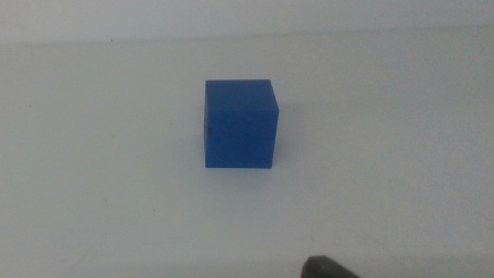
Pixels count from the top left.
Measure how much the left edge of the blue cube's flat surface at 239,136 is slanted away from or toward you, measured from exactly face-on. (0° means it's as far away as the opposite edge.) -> toward by 4°
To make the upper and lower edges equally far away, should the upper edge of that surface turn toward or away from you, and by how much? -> turn it away from me by 35°
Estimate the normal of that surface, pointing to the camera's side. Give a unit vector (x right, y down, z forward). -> x=0.07, y=0.58, z=-0.81
